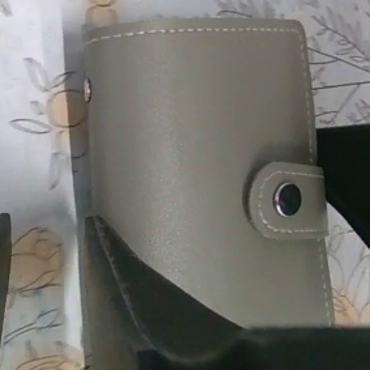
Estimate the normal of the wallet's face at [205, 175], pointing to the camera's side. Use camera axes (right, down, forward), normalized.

[0.47, 0.04, -0.88]

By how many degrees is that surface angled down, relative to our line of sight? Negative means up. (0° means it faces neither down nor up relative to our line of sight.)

2

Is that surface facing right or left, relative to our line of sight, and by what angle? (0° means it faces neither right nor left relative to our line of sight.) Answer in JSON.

{"direction": "right", "degrees": 30}

